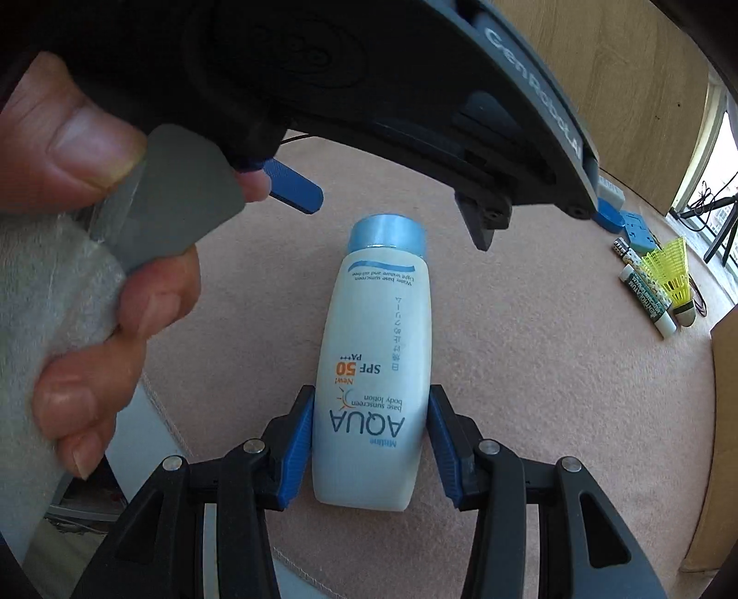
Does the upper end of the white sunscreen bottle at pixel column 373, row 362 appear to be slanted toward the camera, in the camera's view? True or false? False
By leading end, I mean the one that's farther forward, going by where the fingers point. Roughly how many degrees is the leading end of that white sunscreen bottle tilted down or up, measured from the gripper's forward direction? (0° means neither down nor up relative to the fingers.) Up by 48 degrees
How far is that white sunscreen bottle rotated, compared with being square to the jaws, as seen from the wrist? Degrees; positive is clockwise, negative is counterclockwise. 8
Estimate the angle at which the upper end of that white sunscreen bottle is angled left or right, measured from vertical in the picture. Right by 6 degrees
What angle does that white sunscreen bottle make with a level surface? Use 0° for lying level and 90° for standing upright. 4 degrees
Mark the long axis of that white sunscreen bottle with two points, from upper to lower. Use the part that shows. column 387, row 213 and column 357, row 509
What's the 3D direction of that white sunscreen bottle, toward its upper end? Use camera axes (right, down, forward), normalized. [0.10, -0.85, 0.52]
